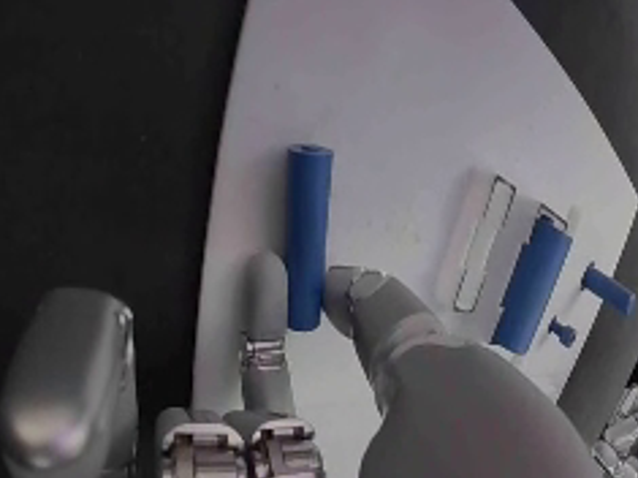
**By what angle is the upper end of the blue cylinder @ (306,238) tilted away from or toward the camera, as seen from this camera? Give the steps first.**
Ends: upper (309,144); lower (304,329)
Axis, lower to upper (right, down, forward): (0.04, -0.96, -0.28)
Result: 17 deg toward

